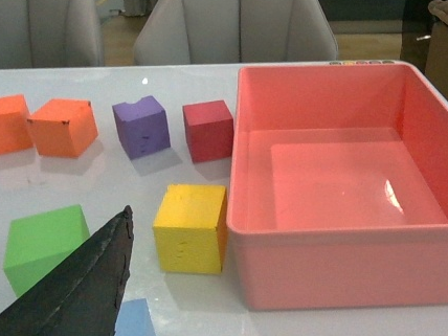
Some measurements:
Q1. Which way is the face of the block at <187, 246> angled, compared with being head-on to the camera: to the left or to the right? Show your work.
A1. Normal (right, down, forward): x=-0.15, y=0.59, z=-0.80
Result: to the left

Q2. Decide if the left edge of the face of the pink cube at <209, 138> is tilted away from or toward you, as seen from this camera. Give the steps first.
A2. Normal (right, down, forward): x=0.17, y=0.60, z=-0.78
Result: toward me

